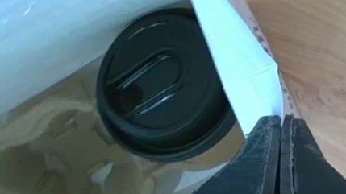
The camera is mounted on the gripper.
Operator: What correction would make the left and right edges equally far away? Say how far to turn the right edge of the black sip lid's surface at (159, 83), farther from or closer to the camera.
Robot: turn it 24 degrees farther from the camera
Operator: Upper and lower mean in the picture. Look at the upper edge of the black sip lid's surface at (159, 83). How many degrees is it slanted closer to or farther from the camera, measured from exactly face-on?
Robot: 8 degrees farther from the camera
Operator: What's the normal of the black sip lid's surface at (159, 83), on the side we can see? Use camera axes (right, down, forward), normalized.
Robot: [-0.38, -0.11, -0.92]
